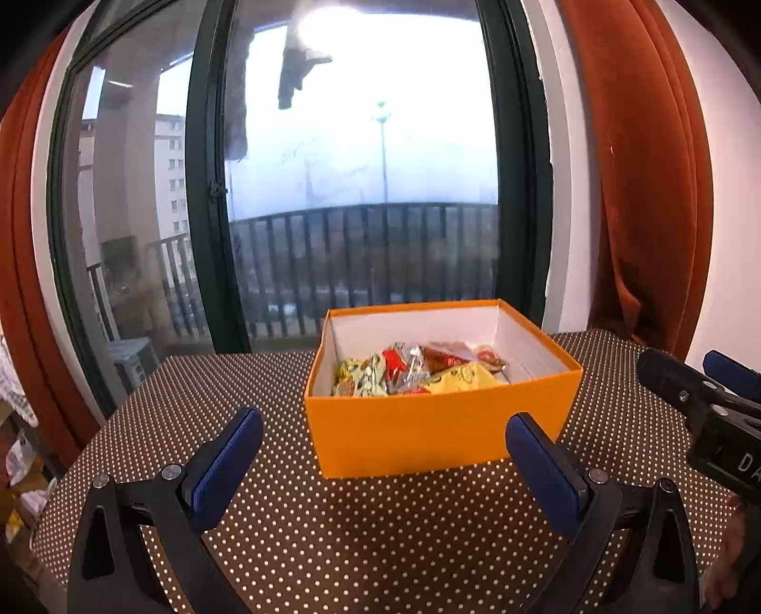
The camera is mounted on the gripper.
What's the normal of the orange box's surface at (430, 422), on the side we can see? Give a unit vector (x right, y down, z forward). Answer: [0.04, 0.36, -0.93]
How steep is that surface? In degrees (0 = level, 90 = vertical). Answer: 89°
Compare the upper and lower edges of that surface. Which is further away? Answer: the lower edge
